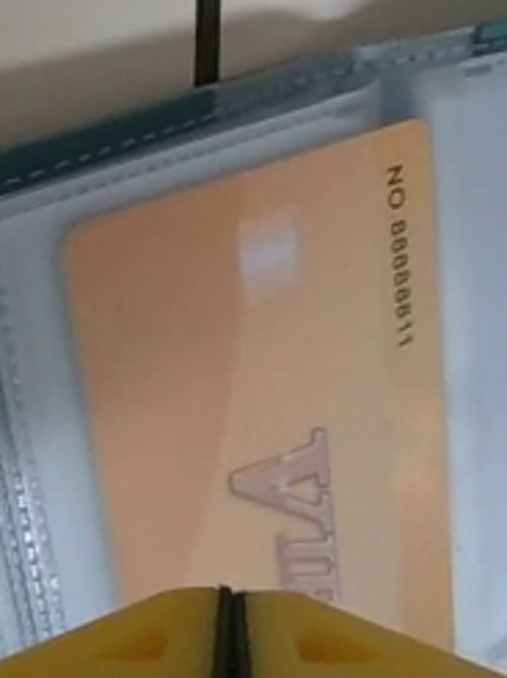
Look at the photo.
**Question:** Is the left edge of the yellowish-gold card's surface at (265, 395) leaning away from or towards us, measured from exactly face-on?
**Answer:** Towards

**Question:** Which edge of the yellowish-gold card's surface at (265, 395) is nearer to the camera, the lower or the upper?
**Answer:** Upper

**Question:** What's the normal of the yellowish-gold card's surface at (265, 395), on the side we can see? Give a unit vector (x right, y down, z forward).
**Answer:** x=0.65, y=0.25, z=-0.72

